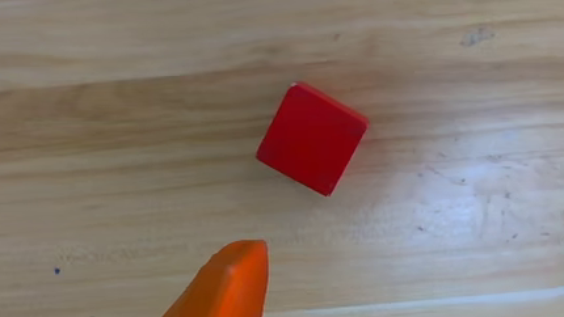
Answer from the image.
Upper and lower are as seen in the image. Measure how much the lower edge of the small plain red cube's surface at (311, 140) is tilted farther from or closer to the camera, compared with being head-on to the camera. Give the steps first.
Normal (right, down, forward): (-0.17, 0.15, -0.97)
Result: farther by 7°

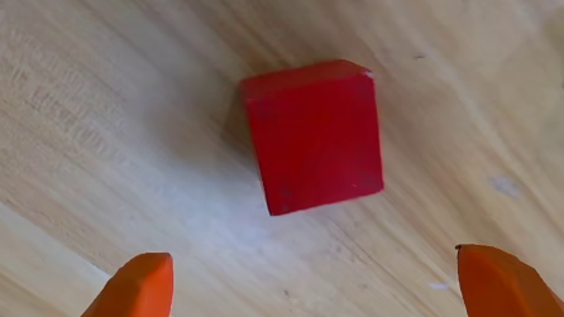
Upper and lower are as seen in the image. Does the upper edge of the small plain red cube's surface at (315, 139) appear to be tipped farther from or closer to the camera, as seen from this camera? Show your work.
Normal (right, down, forward): (0.11, 0.27, -0.96)
Result: closer

